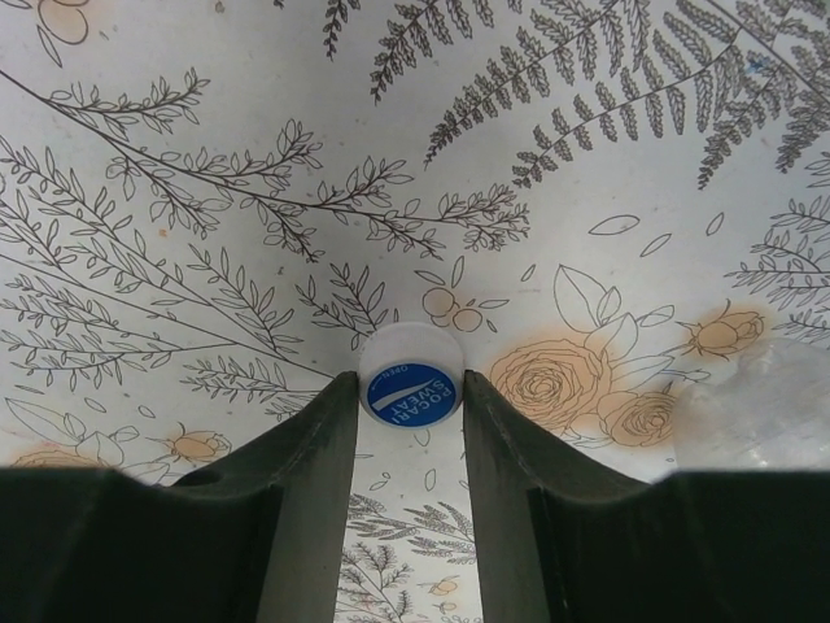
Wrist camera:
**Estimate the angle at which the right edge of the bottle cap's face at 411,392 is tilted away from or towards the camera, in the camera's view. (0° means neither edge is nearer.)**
2 deg away from the camera.

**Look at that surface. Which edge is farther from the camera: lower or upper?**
The lower edge.

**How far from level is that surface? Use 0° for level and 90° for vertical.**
2 deg.

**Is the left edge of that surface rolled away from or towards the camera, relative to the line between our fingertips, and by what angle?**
2 deg towards the camera.

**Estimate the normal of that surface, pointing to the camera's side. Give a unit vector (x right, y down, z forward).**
(0.02, 0.61, -0.79)

